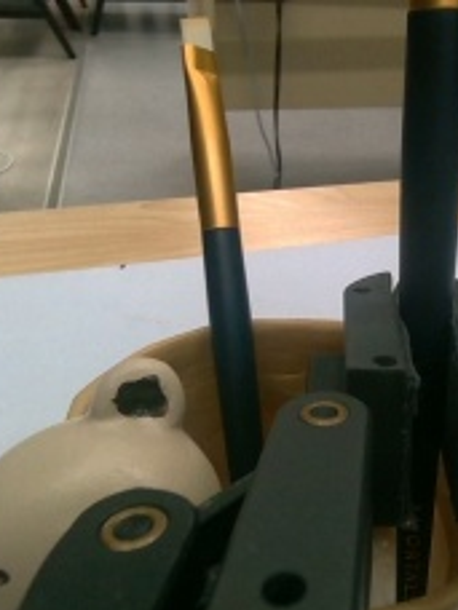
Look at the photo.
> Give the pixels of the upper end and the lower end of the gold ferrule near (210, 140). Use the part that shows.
(197, 46) and (221, 227)
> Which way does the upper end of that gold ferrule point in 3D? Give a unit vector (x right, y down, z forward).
(-0.13, -0.99, 0.06)
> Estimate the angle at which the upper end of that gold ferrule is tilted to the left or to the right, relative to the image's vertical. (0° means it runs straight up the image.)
left by 7 degrees
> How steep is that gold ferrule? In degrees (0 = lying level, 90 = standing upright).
49 degrees
